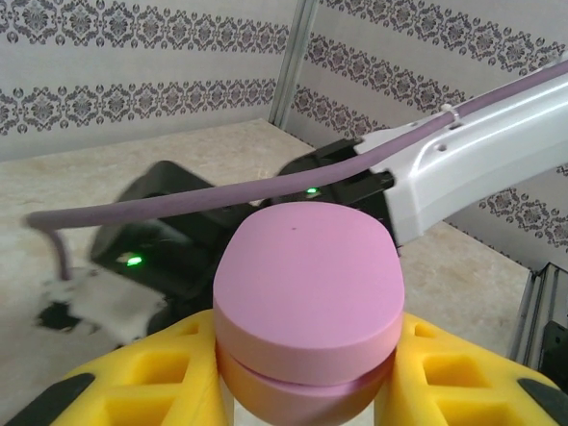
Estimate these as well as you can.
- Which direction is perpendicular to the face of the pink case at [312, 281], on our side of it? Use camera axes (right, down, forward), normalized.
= (0.01, -0.84, -0.55)
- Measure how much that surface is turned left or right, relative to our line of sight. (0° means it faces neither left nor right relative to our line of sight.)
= Right by 4 degrees.
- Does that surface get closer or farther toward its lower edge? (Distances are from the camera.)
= Closer.
